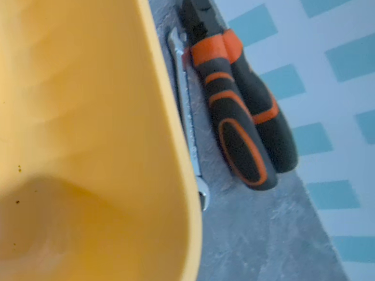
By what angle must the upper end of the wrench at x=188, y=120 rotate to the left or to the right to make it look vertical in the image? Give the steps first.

Ends: upper x=171, y=27; lower x=204, y=210
Result: Turn it 10° right

